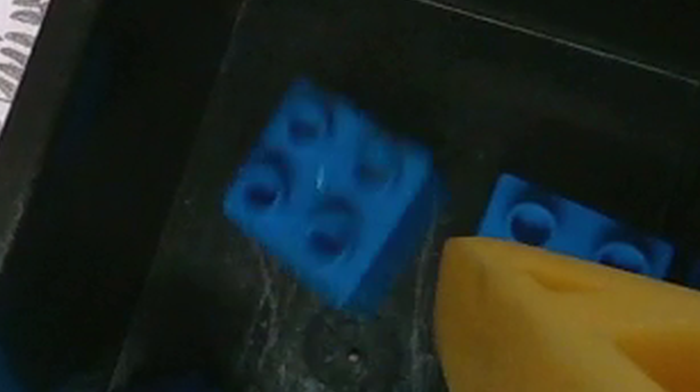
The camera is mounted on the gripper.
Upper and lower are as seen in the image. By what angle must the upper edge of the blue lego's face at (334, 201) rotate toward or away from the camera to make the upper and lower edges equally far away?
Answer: turn it toward the camera by 1 degree
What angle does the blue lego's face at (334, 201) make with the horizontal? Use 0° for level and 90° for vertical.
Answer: 7 degrees
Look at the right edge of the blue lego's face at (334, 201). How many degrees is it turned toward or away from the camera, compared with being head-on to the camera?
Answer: 0 degrees
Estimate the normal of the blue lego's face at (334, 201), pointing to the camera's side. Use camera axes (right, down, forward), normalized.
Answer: x=0.01, y=-0.02, z=-1.00
